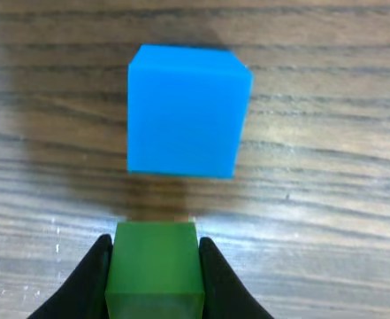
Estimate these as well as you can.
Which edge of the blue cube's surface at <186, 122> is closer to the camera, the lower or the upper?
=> the upper edge
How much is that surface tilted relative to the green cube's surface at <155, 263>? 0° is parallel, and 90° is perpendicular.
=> 78 deg
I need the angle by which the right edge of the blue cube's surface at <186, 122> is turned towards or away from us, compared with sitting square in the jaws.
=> towards us by 4 deg
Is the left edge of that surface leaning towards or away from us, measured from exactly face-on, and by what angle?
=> 0 deg
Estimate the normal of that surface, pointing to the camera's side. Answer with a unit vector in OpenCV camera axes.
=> x=0.03, y=0.41, z=-0.91
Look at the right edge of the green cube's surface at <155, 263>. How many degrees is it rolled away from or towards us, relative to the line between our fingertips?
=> towards us by 1 deg
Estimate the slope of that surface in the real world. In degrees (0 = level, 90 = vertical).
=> 82 deg
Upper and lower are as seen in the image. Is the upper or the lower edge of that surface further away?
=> the upper edge
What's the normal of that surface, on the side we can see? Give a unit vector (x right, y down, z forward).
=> x=0.07, y=-0.81, z=-0.59
